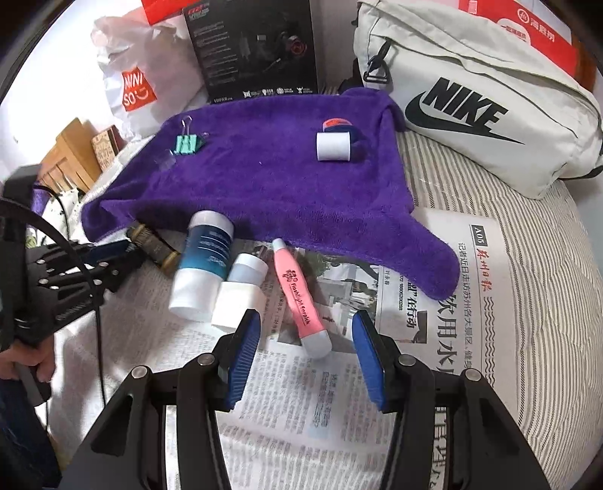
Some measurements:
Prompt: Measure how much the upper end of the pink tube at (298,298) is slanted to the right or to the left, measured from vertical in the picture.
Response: 21° left

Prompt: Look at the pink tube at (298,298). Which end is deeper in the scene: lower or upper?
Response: Upper

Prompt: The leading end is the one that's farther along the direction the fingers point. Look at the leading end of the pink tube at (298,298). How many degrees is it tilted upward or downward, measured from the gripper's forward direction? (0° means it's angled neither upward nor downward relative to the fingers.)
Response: 42° up

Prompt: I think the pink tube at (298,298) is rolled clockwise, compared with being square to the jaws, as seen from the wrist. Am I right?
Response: No

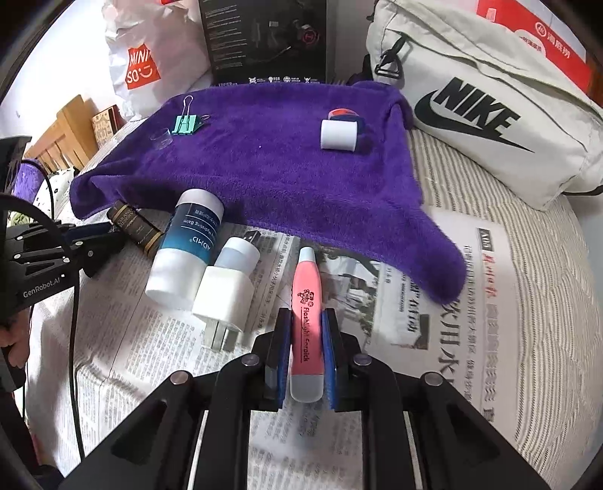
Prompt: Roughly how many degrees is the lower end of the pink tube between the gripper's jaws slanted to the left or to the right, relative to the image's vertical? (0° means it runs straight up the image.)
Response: 1° right

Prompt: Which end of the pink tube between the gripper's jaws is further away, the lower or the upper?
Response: Upper

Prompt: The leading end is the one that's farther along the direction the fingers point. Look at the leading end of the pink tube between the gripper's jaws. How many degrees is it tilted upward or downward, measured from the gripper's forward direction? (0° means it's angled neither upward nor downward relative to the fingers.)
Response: 46° up

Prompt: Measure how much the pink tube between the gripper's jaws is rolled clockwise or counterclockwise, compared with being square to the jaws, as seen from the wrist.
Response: 1° CCW

